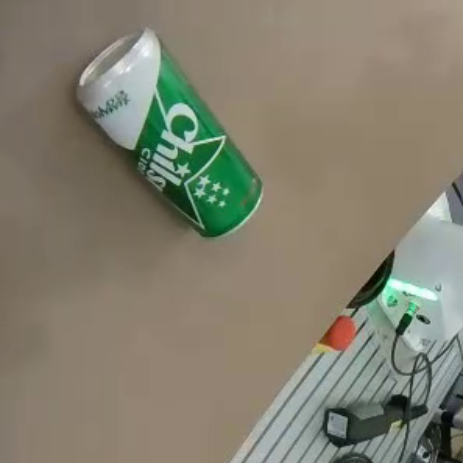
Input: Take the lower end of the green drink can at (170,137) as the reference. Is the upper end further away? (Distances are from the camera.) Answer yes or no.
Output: no
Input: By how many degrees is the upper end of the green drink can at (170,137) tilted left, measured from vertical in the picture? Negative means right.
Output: 38
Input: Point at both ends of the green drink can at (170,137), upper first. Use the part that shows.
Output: (103,50) and (241,224)
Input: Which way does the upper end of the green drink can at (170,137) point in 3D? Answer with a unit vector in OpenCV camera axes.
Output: (-0.55, -0.60, -0.58)
